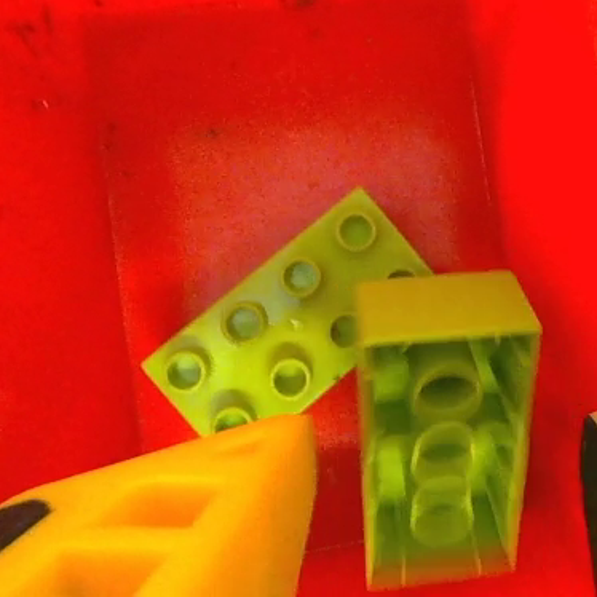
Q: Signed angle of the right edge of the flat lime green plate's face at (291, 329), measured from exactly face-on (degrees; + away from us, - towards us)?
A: -5
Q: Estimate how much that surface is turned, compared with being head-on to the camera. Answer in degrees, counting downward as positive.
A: 5
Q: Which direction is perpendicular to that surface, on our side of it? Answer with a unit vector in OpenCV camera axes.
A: x=-0.08, y=0.05, z=-1.00
